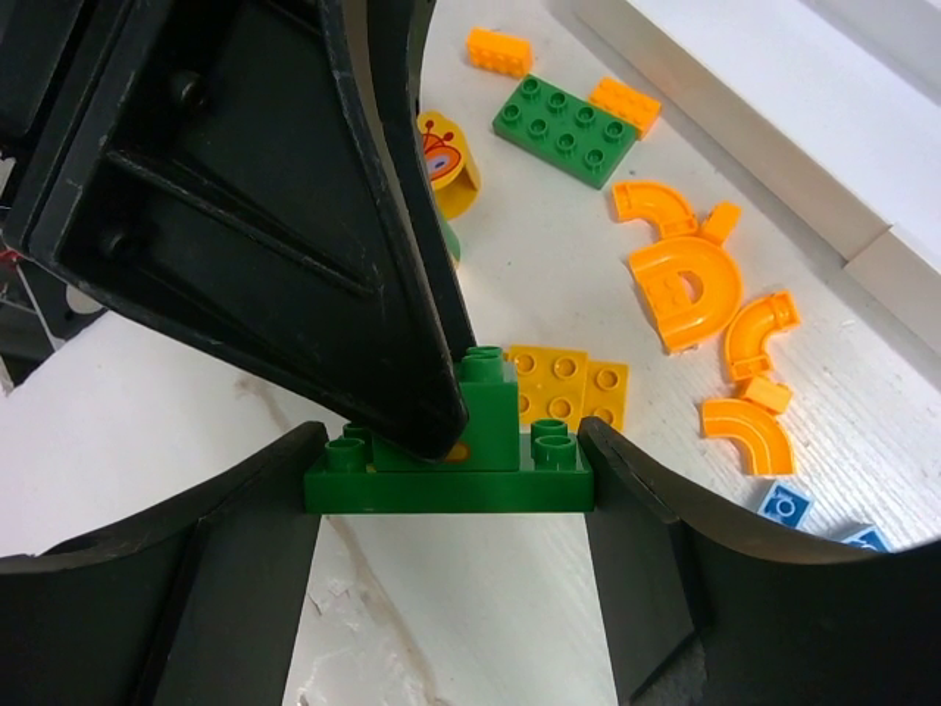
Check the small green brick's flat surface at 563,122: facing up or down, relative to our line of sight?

Up.

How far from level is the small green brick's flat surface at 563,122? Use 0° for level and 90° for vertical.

0°.

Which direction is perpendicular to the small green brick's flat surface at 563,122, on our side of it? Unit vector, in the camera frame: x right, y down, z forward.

[-0.23, -0.19, -0.96]

